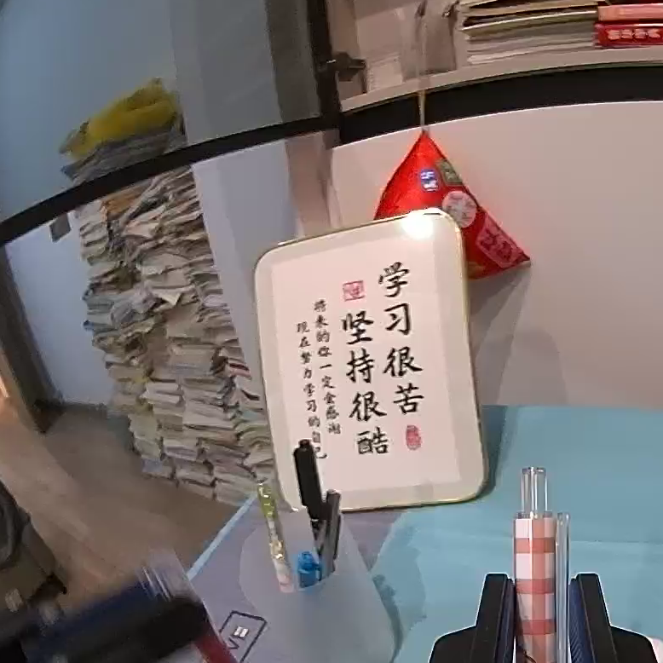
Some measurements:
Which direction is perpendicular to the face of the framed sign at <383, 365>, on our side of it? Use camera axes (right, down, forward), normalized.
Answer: [-0.40, -0.05, -0.92]
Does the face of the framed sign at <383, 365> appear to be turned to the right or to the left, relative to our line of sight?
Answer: To the left.
